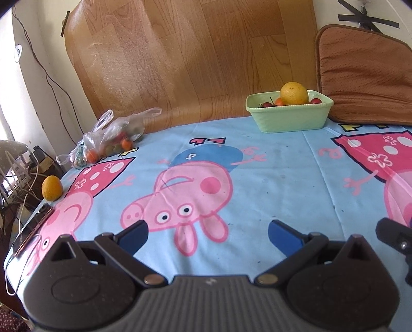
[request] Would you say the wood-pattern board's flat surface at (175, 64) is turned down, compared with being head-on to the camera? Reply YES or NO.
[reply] YES
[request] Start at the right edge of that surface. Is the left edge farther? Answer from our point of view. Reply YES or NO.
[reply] YES
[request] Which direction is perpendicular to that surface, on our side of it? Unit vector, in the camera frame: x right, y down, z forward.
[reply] x=-0.22, y=0.62, z=-0.75
